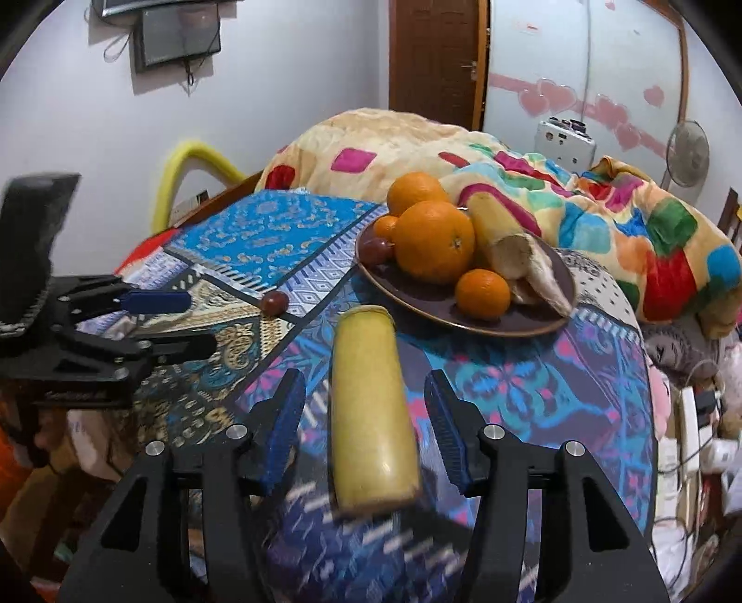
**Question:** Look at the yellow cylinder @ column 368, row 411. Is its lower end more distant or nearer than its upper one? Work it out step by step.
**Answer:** Ends: lower column 376, row 514; upper column 360, row 306
Axis, upper to lower (right, down, forward): x=0.07, y=0.64, z=-0.77
Result: Nearer

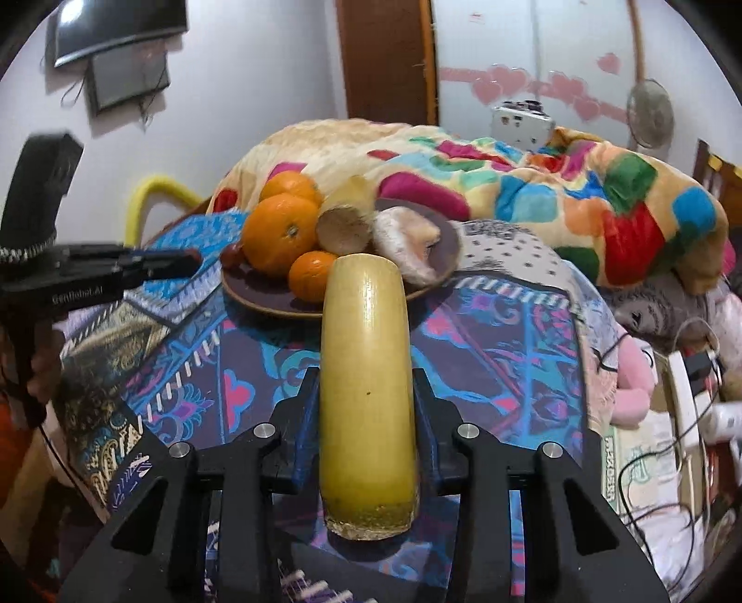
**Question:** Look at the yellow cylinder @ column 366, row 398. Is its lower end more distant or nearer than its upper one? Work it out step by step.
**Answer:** Ends: lower column 367, row 540; upper column 365, row 253
Axis, upper to lower (right, down, forward): x=0.02, y=0.84, z=-0.54
Result: Nearer

